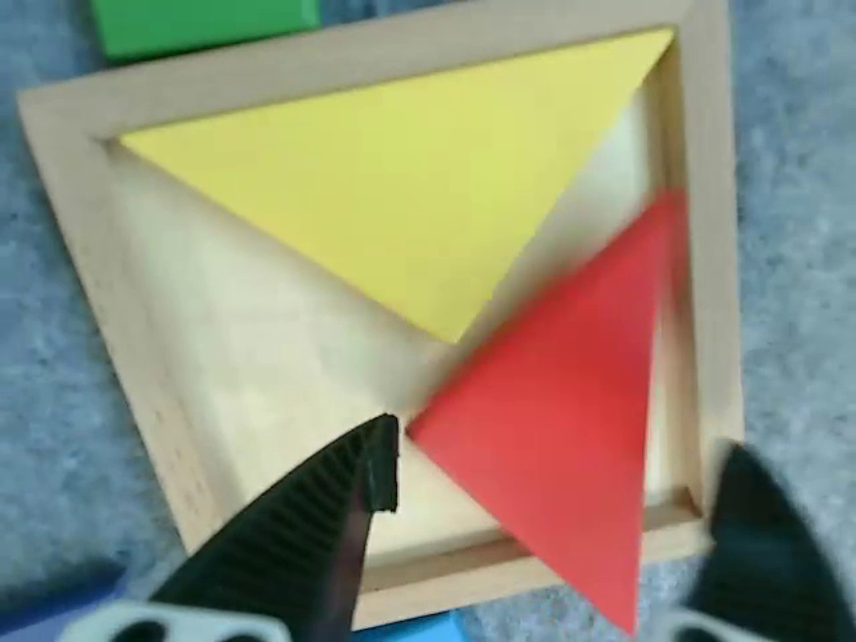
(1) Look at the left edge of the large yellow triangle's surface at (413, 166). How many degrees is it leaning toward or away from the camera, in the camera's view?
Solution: Toward the camera by 3 degrees
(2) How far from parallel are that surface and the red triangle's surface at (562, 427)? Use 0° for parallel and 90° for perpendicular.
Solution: 2 degrees
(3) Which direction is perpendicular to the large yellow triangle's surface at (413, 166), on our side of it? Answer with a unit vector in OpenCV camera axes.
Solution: (0.08, 0.28, -0.96)
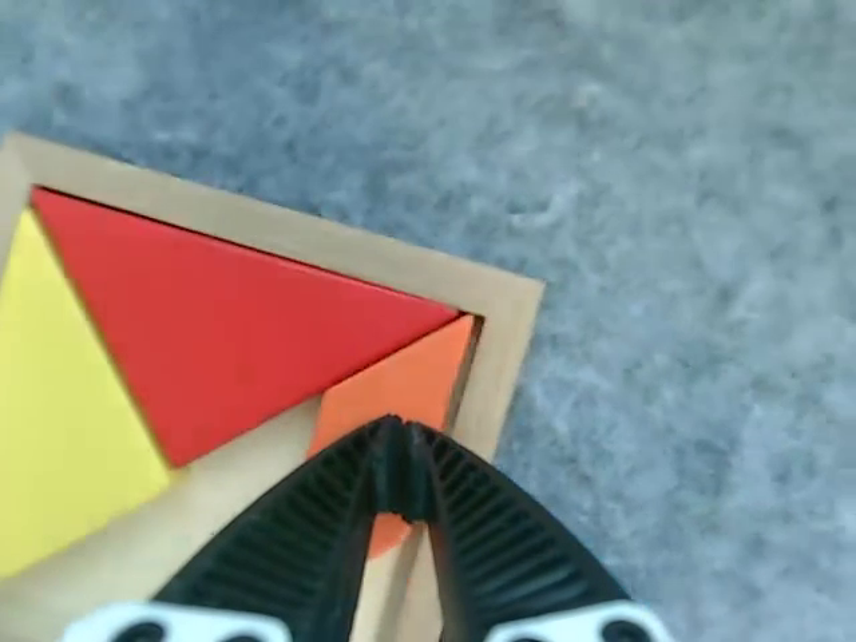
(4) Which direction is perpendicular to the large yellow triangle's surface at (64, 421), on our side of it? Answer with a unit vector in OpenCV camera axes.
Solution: (-0.12, 0.03, -0.99)
